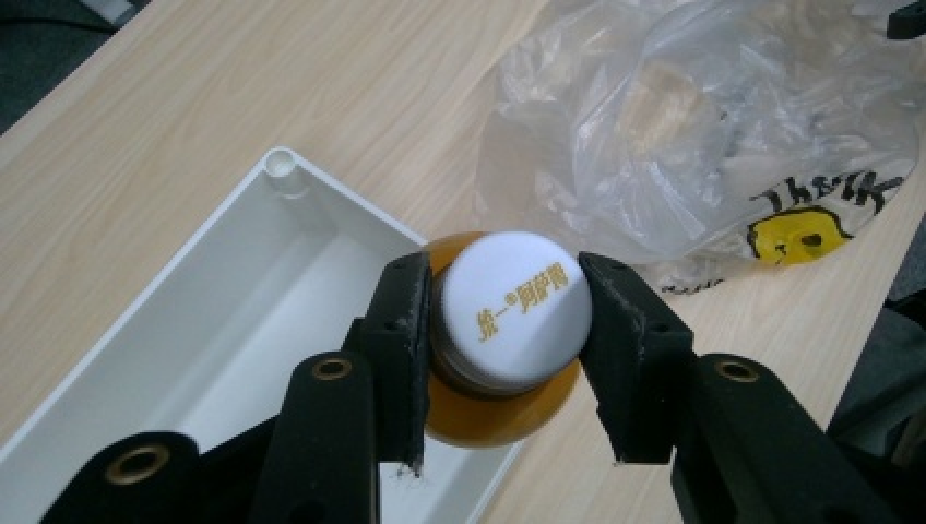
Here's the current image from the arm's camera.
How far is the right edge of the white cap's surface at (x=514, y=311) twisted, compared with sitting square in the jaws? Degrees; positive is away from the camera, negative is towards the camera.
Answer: 11
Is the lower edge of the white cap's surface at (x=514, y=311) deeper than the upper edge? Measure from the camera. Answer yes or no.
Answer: no
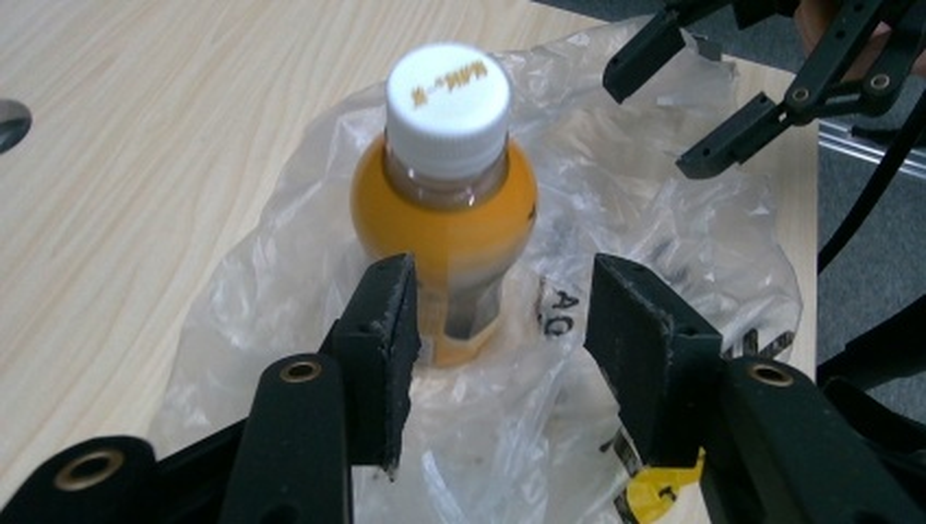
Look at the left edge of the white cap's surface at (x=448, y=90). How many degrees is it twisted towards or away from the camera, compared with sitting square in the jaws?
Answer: towards by 3°
